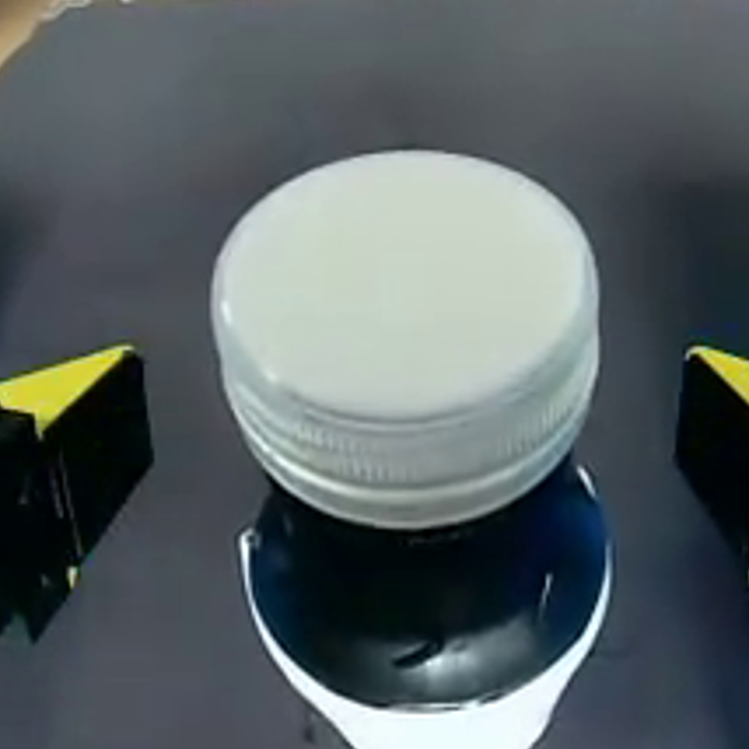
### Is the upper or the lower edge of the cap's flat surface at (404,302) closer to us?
lower

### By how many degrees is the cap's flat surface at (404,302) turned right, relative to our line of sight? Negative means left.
-4

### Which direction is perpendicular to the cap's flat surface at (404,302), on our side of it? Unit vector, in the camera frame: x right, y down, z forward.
x=-0.09, y=-0.42, z=-0.90

